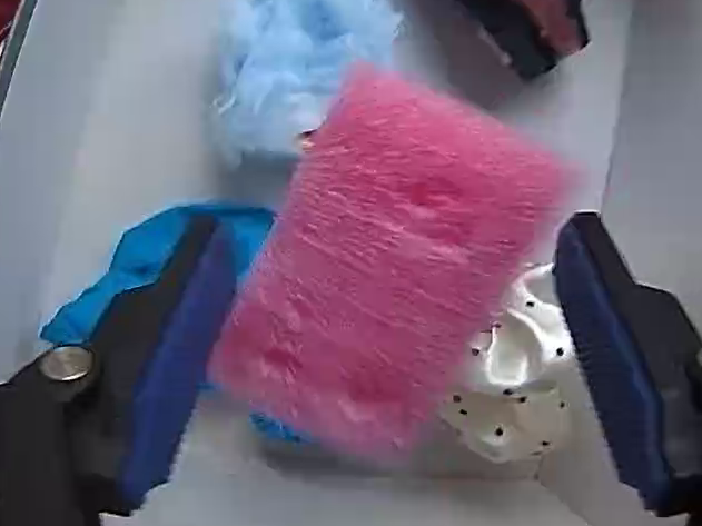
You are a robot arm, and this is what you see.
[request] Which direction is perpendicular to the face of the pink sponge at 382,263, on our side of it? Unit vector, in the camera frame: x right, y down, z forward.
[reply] [-0.08, 0.29, -0.95]
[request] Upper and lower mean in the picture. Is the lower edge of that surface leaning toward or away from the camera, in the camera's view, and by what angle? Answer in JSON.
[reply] {"direction": "away", "degrees": 17}
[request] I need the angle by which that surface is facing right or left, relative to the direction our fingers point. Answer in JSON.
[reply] {"direction": "left", "degrees": 2}
